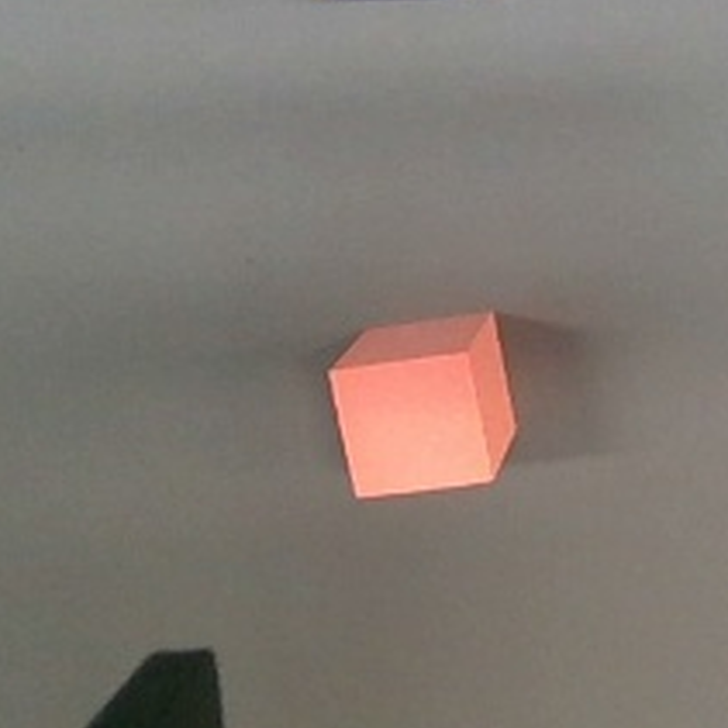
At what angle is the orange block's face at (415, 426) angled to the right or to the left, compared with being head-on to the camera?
Left by 14 degrees.

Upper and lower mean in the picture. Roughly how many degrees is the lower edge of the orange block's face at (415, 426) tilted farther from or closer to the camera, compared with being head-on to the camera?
Farther by 21 degrees.

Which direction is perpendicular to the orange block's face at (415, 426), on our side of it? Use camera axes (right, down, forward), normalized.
x=-0.27, y=0.30, z=-0.92

